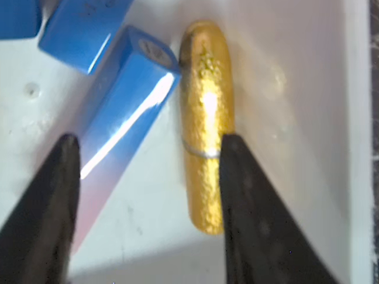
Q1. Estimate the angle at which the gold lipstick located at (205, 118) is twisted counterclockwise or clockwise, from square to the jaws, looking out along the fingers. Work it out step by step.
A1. Ends: upper (208, 21); lower (201, 233)
Axis, lower to upper (right, down, forward): (0.05, -0.86, -0.51)
Fingers: (-0.07, -0.80, 0.59)
Result: CW by 2 degrees

